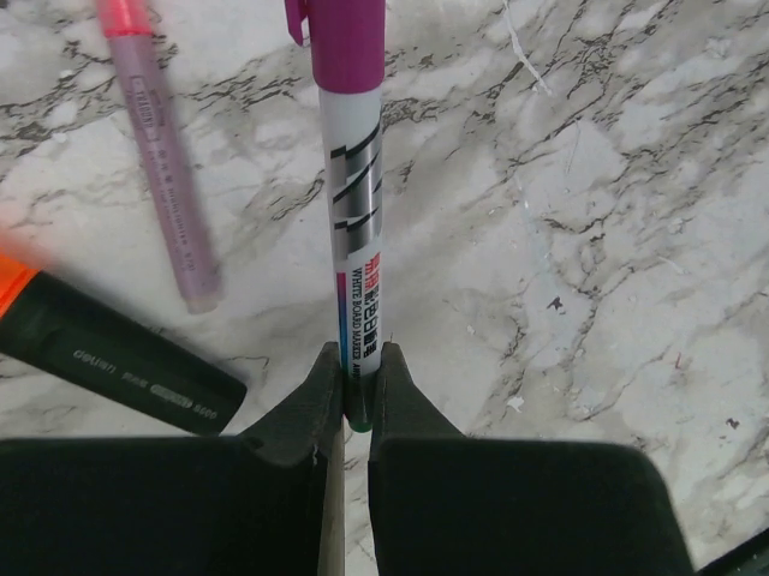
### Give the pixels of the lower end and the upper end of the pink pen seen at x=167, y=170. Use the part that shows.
x=209, y=310 and x=115, y=0

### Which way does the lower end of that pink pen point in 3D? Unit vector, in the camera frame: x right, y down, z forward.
[0.14, 0.93, 0.35]

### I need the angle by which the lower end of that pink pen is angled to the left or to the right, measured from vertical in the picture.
17° to the right

